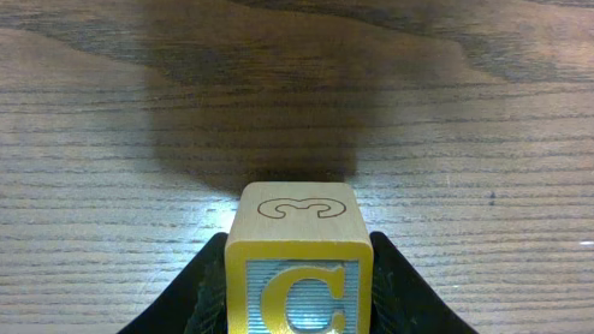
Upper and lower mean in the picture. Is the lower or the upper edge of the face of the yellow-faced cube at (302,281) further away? Lower.
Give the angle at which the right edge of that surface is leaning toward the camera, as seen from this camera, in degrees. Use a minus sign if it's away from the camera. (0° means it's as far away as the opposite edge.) -3
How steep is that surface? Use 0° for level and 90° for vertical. 6°.
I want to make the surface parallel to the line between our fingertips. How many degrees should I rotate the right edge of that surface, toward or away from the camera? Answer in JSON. {"turn": "toward", "degrees": 1}
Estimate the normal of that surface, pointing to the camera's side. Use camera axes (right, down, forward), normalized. [0.03, 0.30, -0.95]
